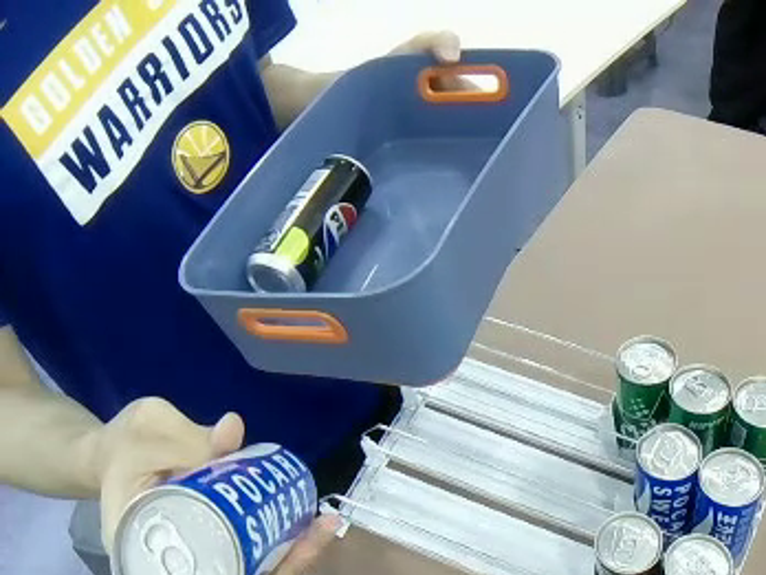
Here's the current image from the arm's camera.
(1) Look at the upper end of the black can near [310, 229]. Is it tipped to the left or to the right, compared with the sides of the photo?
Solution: Right.
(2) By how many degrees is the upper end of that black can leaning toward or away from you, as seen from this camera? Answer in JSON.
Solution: {"direction": "away", "degrees": 37}
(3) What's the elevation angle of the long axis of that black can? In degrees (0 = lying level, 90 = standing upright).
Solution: 2 degrees.
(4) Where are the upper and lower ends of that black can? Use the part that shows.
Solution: [360, 164] and [263, 296]
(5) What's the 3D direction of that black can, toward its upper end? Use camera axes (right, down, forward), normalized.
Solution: [0.42, -0.69, 0.59]
